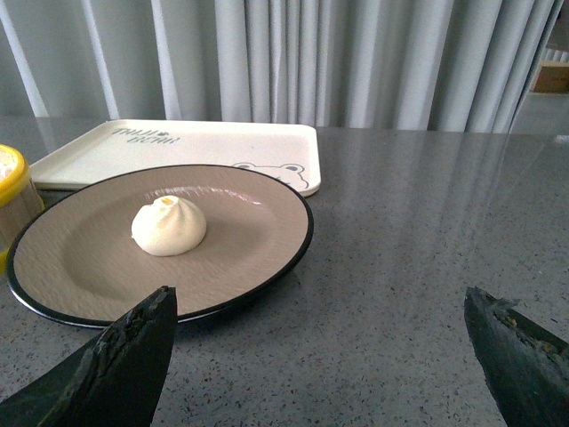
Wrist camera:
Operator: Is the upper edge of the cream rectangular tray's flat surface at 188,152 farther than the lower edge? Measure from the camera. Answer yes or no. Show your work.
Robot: Normal (right, down, forward): x=0.01, y=-0.86, z=-0.50
Result: Yes.
